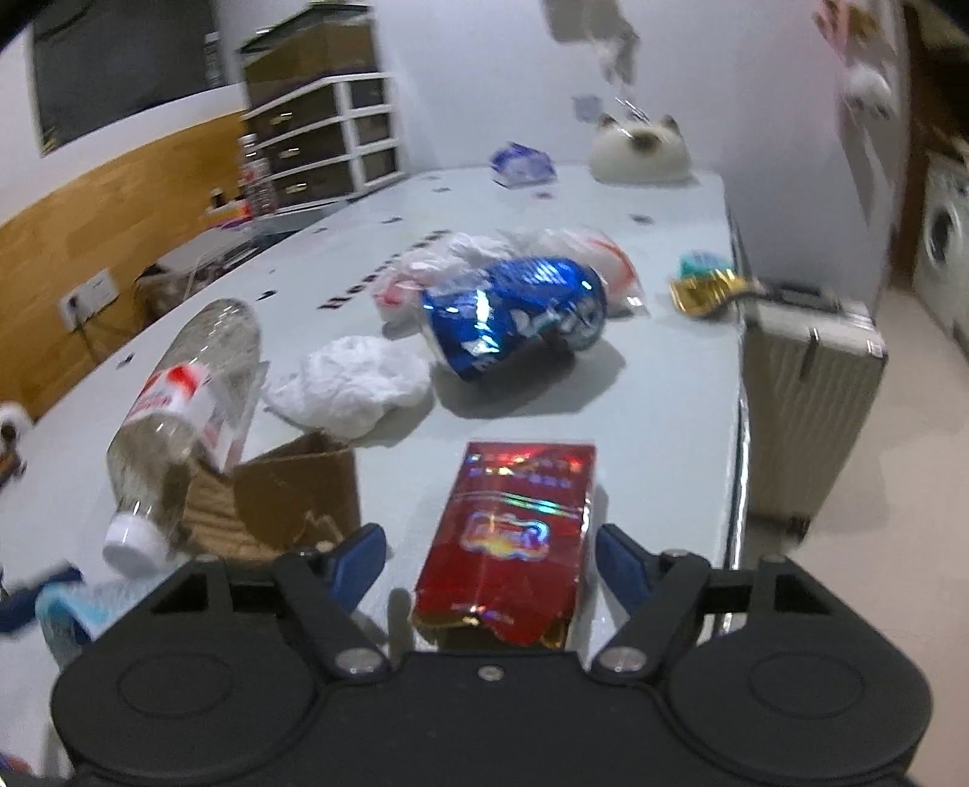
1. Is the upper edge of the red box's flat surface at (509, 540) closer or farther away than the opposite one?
Farther away.
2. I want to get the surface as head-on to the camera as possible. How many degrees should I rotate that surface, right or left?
Turn it left by 7°.
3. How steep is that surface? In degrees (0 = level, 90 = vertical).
13°.
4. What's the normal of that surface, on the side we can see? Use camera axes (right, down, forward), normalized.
(0.06, -0.75, -0.66)
